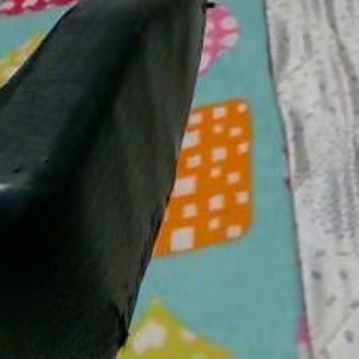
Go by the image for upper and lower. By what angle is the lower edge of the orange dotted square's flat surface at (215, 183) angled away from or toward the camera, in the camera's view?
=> 39 degrees toward
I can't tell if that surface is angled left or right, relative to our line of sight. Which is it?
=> left
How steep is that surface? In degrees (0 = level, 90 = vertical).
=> 1 degree
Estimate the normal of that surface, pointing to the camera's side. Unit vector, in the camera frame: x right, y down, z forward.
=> [-0.29, -0.61, -0.74]
